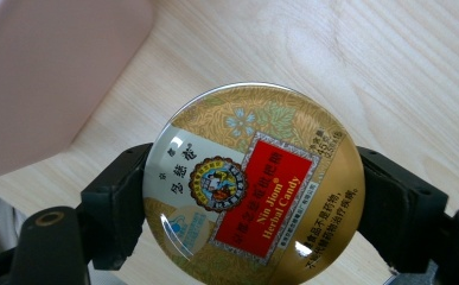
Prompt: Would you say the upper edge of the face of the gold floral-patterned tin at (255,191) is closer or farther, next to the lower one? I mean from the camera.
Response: Closer.

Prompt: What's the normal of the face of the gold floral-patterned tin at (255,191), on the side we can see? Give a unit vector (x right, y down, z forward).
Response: [0.01, 0.16, -0.99]

